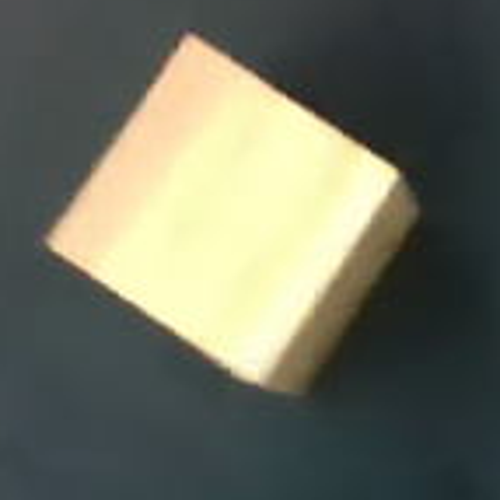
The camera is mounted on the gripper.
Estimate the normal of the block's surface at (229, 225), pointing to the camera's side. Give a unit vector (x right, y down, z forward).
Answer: [-0.17, -0.11, -0.98]
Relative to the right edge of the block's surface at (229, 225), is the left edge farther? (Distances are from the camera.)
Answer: Yes.
